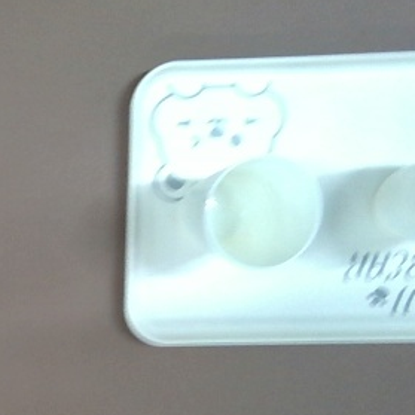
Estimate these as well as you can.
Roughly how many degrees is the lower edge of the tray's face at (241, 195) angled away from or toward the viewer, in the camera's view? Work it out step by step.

Normal (right, down, forward): [0.37, -0.01, -0.93]
Result: 1 degree toward.

